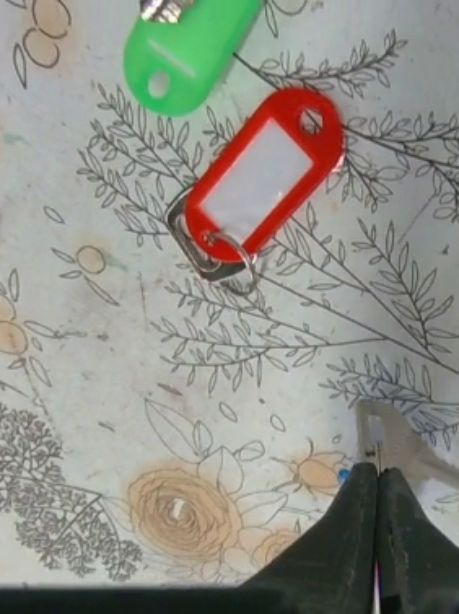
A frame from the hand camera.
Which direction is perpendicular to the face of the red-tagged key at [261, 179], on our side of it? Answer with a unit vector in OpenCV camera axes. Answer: (-0.37, 0.29, -0.88)
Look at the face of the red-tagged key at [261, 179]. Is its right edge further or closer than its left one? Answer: closer
